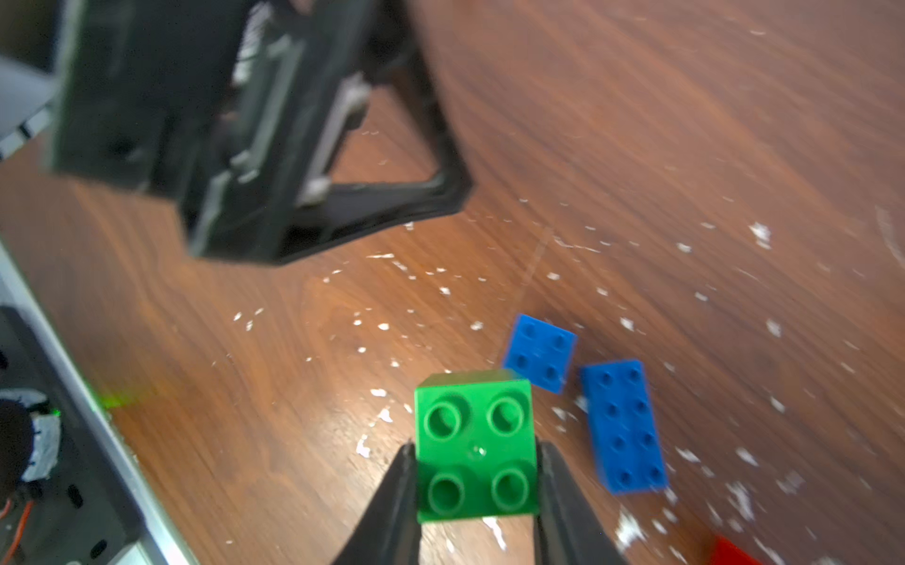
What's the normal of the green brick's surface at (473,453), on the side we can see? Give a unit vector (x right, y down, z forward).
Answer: x=-0.04, y=-0.13, z=-0.99
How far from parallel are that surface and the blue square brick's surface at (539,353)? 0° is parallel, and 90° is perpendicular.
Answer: 9 degrees
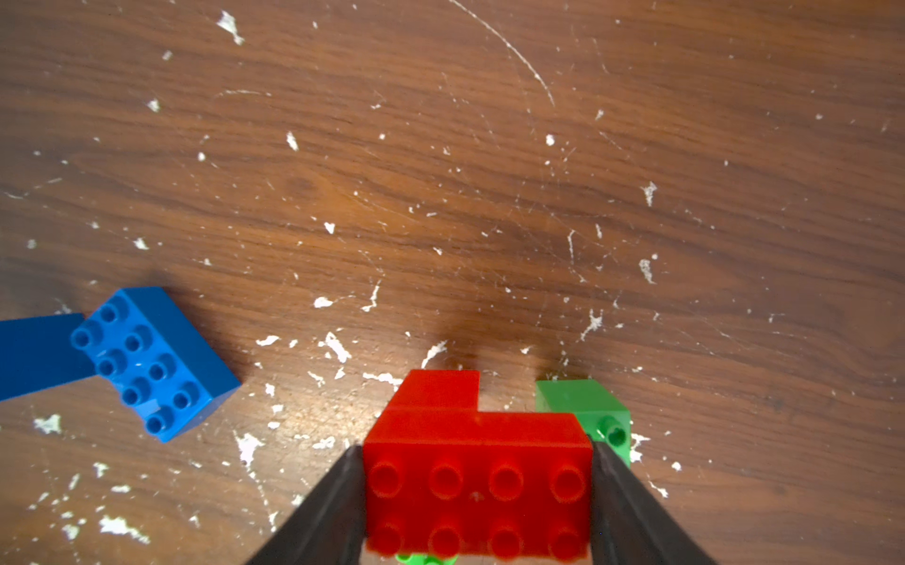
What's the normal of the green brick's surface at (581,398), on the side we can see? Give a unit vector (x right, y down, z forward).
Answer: x=-0.05, y=-1.00, z=-0.07
